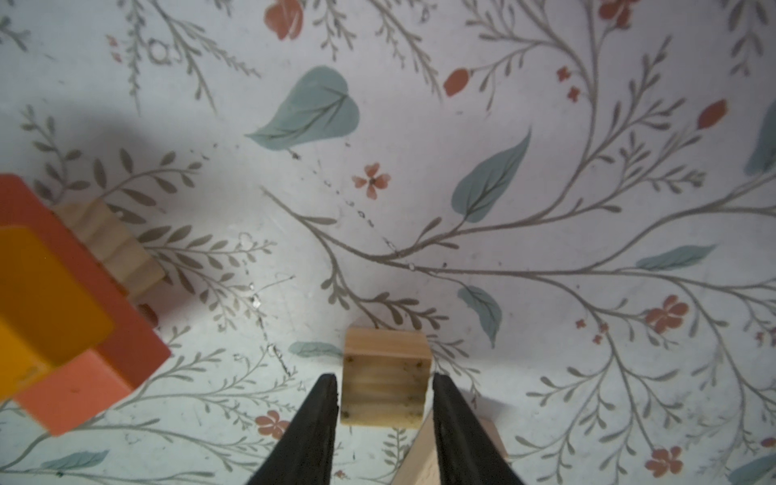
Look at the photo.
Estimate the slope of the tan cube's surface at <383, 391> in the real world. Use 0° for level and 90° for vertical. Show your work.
Normal (right, down, forward): [0.07, 0.30, -0.95]
Up: [0.05, 0.29, -0.96]
Result: 1°.
